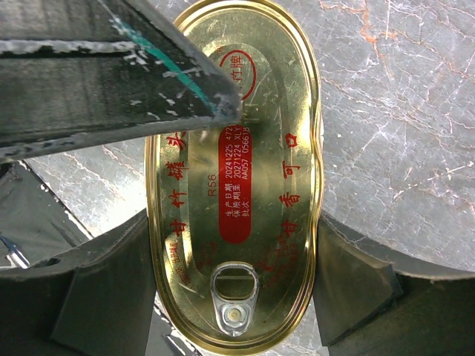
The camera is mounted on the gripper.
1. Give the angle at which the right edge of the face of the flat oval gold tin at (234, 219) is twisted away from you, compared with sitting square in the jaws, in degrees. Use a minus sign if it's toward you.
-1
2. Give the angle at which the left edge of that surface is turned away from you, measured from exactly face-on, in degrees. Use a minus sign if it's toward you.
1
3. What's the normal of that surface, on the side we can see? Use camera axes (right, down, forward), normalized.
(0.00, 0.05, -1.00)
